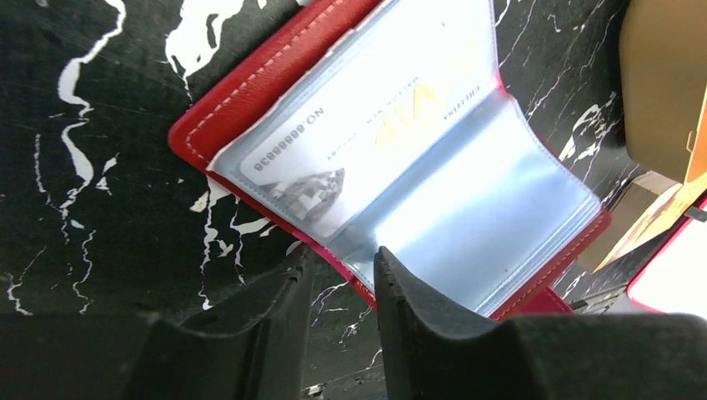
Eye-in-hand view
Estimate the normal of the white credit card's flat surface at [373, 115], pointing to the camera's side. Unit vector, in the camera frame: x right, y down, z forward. [0.51, 0.49, -0.71]
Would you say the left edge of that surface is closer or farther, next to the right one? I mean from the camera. closer
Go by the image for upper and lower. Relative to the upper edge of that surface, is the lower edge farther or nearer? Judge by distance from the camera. farther
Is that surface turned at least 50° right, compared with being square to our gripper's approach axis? no
